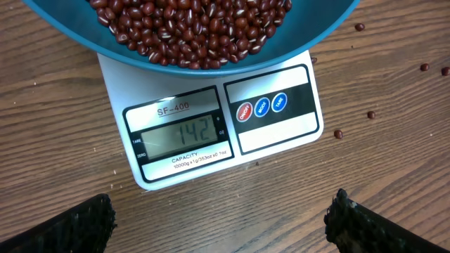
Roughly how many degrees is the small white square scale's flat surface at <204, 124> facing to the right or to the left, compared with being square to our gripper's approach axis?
11° right
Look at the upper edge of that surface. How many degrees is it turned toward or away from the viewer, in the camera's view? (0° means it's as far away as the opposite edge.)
3° toward
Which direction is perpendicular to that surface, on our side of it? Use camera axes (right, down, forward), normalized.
[0.17, 0.07, -0.98]
